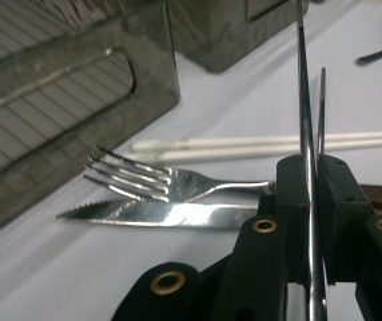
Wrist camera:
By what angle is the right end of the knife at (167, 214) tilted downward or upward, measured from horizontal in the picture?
down by 2°
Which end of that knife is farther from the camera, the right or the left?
left
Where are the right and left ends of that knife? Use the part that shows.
(256, 217) and (57, 211)
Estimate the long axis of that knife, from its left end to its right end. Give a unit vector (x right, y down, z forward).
(0.98, 0.05, -0.17)
